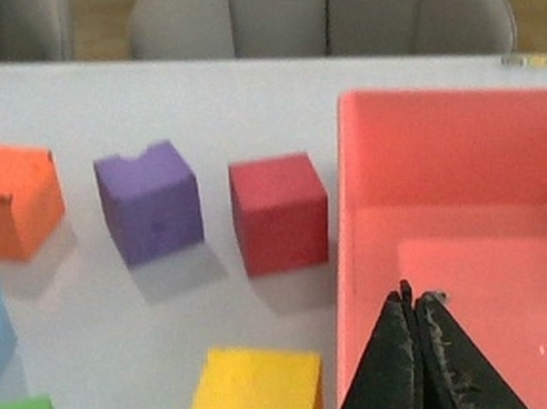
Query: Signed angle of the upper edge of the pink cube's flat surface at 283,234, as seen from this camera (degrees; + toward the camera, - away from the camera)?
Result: 40
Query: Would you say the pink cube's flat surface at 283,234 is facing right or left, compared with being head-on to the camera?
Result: right
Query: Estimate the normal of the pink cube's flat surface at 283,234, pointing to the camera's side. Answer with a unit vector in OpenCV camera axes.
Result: [0.19, 0.60, -0.78]
